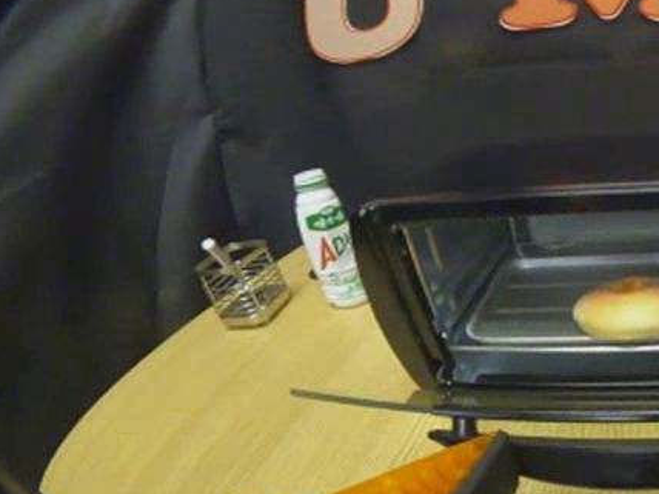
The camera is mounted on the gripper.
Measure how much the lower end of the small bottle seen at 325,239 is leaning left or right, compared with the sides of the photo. Right by 16°
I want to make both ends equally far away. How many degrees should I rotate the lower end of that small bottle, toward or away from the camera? Turn it toward the camera by 14°
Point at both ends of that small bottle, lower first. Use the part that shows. 348,307 and 308,170
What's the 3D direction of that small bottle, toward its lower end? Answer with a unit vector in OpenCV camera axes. x=0.27, y=0.93, z=0.26
